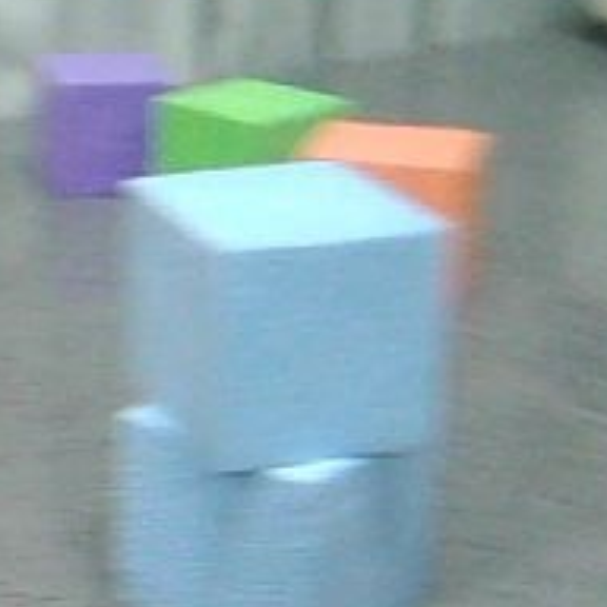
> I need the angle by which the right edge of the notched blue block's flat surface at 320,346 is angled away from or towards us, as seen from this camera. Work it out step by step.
Normal (right, down, forward): (0.43, 0.35, -0.83)
Result: 28 degrees away
